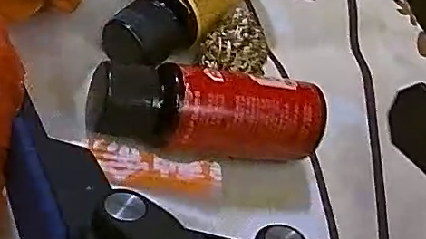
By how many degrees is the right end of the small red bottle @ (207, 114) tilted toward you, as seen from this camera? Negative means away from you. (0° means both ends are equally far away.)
-26
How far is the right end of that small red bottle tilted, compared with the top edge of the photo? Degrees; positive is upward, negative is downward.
-8
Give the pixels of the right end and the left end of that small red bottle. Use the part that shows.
(324, 128) and (87, 96)
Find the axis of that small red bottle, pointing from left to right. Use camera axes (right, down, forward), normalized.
[0.89, 0.14, 0.42]
